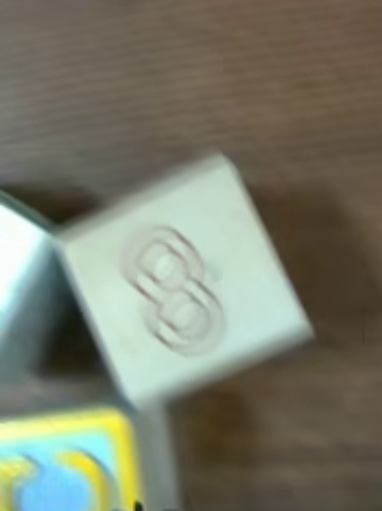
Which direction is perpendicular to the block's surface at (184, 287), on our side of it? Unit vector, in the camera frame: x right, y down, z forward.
x=-0.13, y=-0.06, z=-0.99
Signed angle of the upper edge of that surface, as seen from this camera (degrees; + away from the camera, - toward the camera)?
1
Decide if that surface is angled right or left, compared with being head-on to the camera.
Left
